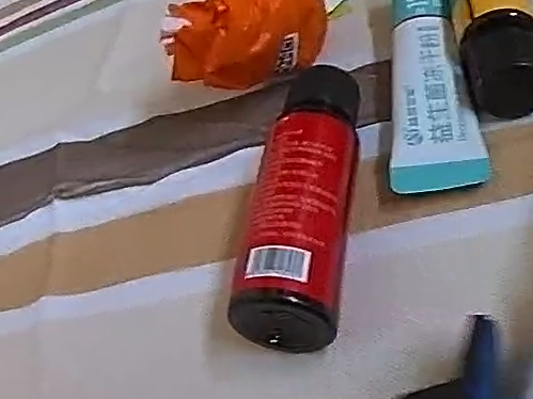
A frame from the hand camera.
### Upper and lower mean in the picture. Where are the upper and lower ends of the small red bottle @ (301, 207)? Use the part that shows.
(333, 66) and (277, 349)

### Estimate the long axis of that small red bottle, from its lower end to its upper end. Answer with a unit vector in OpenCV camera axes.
x=0.20, y=-0.77, z=0.61

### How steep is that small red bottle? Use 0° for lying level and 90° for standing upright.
1°

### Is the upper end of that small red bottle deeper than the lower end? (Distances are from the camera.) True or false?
True

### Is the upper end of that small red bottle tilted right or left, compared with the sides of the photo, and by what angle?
Right by 11°

